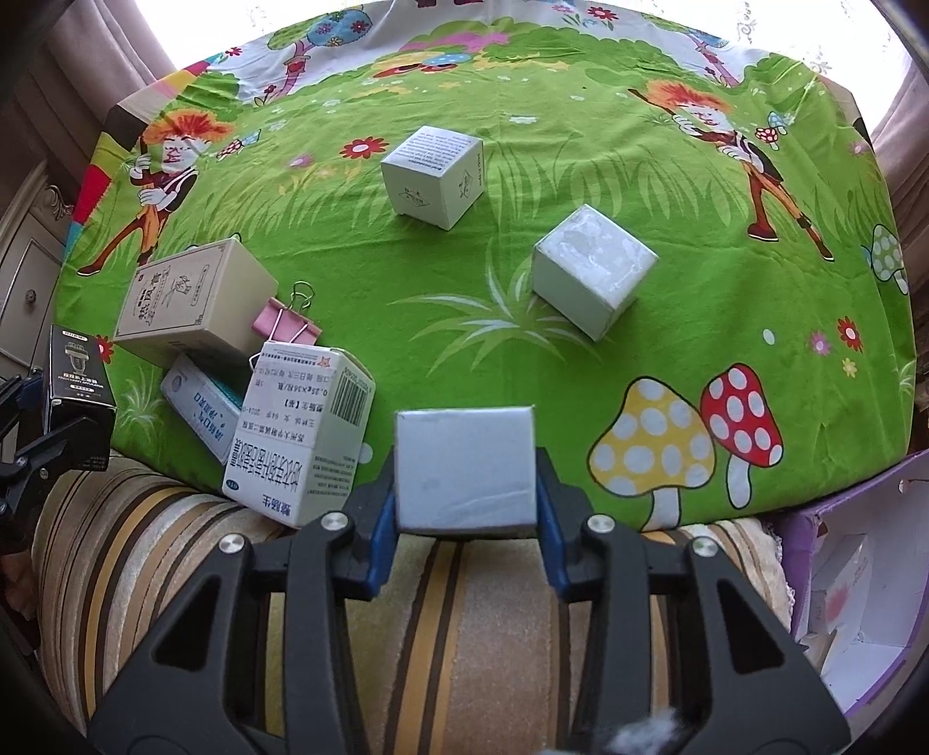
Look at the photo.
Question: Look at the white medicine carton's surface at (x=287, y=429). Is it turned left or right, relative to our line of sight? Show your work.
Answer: Normal (right, down, forward): [-0.13, -0.33, -0.94]
Result: Left

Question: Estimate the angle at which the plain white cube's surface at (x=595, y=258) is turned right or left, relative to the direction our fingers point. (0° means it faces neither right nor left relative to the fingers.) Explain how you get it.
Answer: Normal (right, down, forward): [-0.10, -0.29, -0.95]
Fingers: [0.01, -0.30, 0.95]
Result: Left by 6 deg

